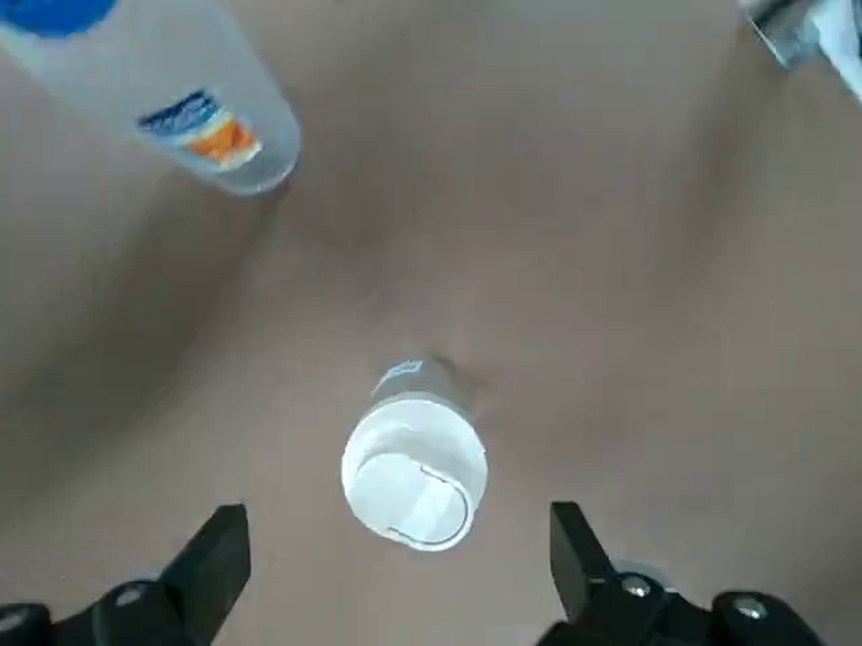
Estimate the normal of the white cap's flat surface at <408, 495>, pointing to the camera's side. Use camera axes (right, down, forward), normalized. [0.15, 0.06, -0.99]
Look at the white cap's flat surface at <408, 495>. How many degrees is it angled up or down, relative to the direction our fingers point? up by 3°
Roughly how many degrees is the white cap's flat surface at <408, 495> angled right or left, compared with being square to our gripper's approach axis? right by 9°
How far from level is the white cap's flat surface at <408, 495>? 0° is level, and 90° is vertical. 7°
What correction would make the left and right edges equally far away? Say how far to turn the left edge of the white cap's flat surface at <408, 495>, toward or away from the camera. turn it away from the camera by 7°
